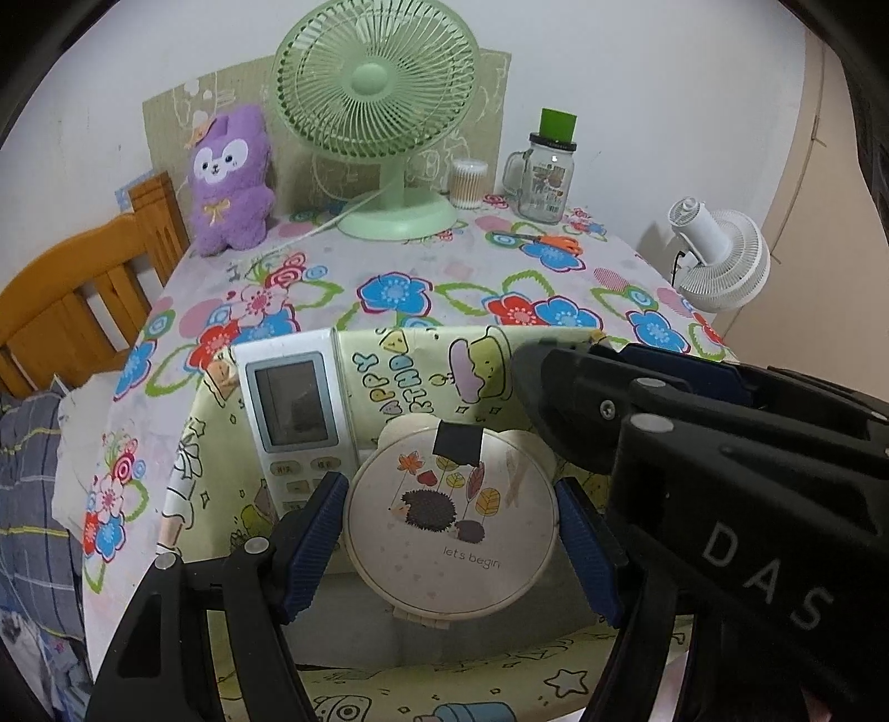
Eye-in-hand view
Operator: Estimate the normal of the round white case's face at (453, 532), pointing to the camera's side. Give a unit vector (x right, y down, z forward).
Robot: (-0.02, -0.69, -0.73)
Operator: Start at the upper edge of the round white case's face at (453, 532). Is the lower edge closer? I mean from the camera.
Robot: yes
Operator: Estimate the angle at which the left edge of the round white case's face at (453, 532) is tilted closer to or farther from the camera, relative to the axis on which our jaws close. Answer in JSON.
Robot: {"direction": "farther", "degrees": 1}
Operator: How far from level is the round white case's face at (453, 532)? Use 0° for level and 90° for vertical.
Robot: 4 deg
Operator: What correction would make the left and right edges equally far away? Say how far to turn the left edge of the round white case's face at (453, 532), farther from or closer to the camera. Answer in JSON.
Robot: {"turn": "none", "degrees": 0}
